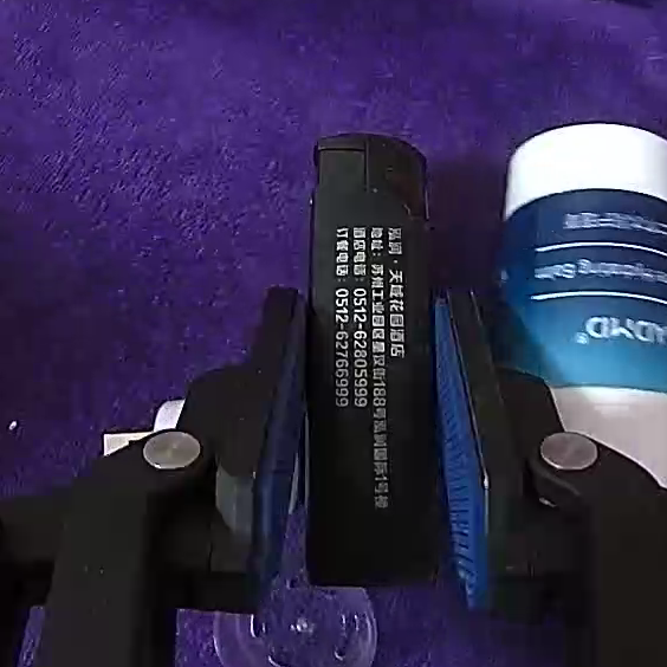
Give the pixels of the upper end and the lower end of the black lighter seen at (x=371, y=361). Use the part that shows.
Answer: (x=368, y=135) and (x=375, y=586)
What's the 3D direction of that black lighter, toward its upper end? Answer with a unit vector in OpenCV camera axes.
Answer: x=0.00, y=-0.98, z=0.22
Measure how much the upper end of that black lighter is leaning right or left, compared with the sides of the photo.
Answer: 1 degree left
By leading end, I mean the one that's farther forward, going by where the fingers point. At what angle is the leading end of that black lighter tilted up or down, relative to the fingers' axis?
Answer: 46 degrees up
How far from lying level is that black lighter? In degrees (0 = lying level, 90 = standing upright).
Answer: 1 degree
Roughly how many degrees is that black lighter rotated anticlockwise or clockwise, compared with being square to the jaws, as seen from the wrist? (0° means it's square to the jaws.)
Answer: 1 degree anticlockwise
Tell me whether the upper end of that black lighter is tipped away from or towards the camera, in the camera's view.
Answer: away from the camera
